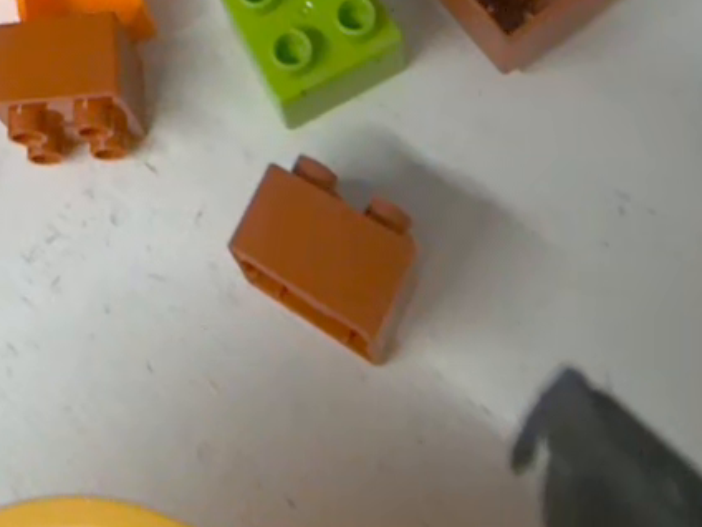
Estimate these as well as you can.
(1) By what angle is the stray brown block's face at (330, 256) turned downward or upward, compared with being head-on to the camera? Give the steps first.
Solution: Normal (right, down, forward): [-0.02, -0.22, -0.98]
Result: 13° upward.
